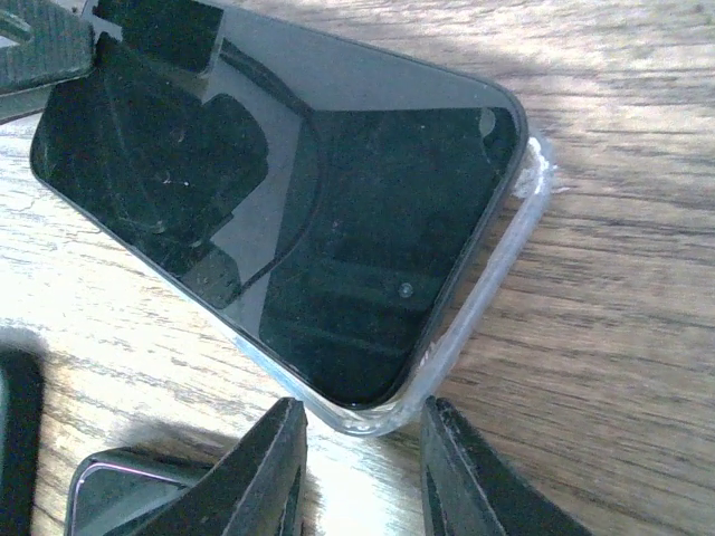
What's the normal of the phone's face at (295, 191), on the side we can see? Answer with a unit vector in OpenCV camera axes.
x=-0.41, y=-0.06, z=-0.91

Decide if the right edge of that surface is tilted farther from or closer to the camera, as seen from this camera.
Closer to the camera

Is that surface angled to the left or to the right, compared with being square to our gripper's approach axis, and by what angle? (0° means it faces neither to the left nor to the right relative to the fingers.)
To the left by 26°

